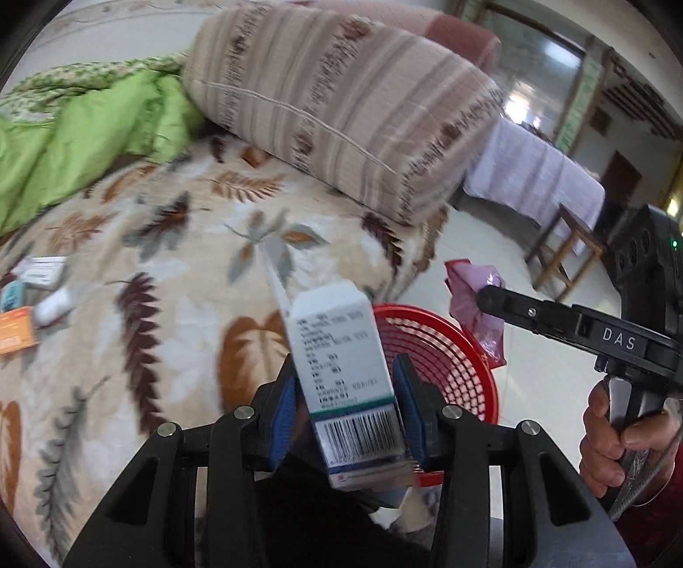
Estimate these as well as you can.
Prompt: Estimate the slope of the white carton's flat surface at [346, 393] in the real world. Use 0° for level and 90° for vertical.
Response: 37°

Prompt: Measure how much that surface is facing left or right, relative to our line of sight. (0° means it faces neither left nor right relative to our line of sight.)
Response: 3° left

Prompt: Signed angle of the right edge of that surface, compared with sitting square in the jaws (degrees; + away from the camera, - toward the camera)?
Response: -3

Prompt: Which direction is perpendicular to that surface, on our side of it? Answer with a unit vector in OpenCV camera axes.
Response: [-0.07, -0.21, -0.97]

